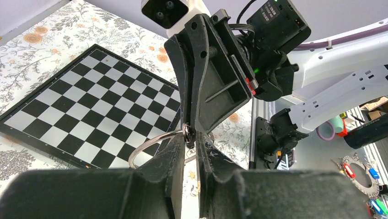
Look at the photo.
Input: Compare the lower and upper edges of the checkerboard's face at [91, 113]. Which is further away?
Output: the upper edge
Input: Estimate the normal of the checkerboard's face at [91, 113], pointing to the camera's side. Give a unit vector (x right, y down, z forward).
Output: (0.34, -0.55, -0.76)
